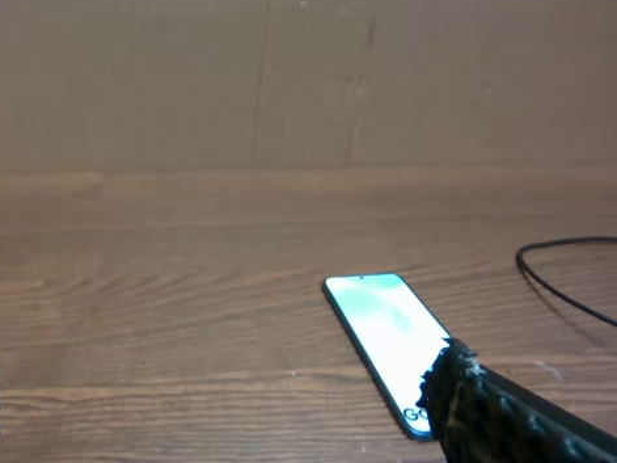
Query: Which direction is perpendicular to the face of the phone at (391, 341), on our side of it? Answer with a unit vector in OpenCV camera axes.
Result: x=0.13, y=-0.85, z=-0.51
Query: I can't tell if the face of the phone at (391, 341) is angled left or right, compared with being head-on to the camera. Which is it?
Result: Right.
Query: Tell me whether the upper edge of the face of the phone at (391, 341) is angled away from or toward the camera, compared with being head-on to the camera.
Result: Away.
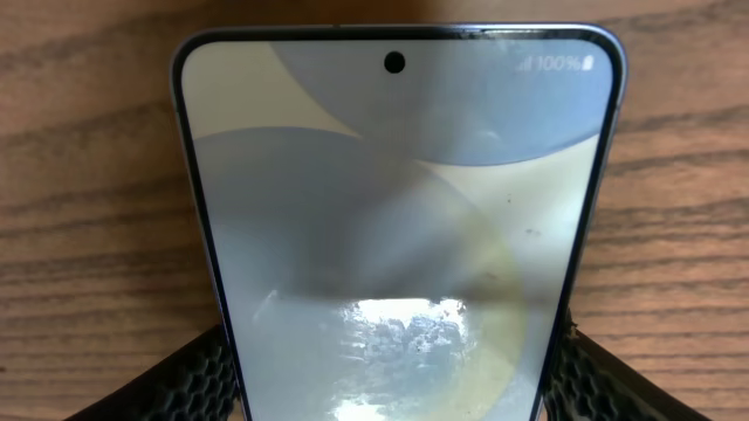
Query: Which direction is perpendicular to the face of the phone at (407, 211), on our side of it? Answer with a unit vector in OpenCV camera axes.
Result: x=-0.02, y=0.42, z=-0.91
